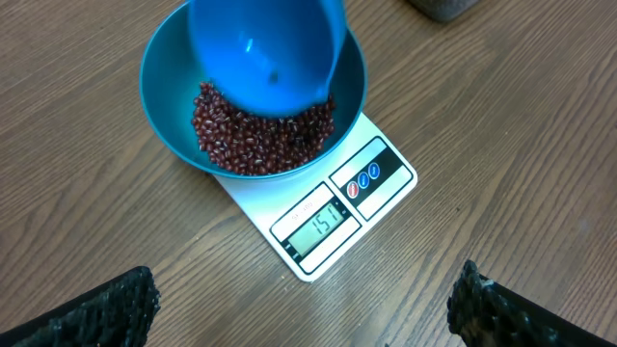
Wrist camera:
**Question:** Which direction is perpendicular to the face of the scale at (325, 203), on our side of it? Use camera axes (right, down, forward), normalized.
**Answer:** x=0.09, y=-0.24, z=-0.97

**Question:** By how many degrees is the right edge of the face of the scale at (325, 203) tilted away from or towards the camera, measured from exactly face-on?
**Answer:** Away by 8°

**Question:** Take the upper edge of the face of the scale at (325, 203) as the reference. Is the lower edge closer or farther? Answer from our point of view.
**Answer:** Closer

